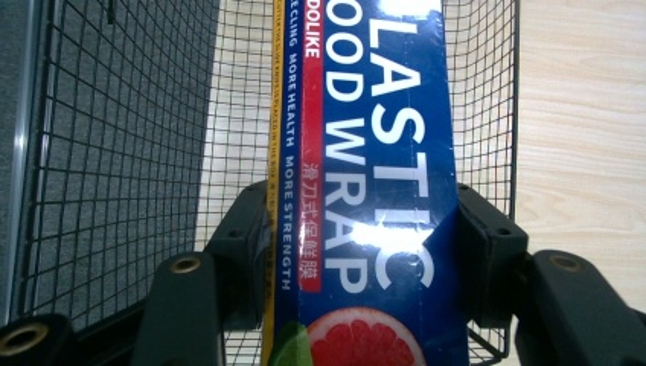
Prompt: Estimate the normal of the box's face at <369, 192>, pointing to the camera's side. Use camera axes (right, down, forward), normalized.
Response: (0.16, -0.24, -0.96)

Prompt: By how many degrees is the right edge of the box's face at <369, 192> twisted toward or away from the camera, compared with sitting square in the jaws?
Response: away from the camera by 9°

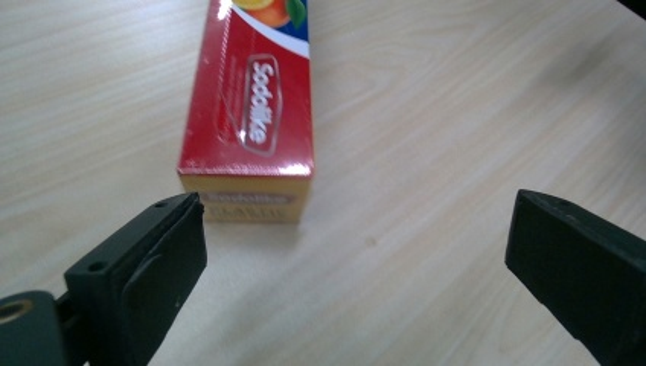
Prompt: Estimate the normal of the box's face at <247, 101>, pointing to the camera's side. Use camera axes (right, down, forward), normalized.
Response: (0.14, -0.41, -0.90)

